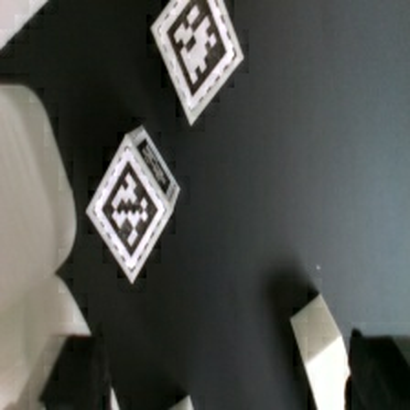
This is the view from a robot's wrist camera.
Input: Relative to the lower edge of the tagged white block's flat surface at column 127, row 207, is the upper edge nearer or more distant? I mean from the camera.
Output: Nearer.
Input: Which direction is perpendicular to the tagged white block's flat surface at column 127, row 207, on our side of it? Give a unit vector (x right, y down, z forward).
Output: x=-0.03, y=0.24, z=-0.97
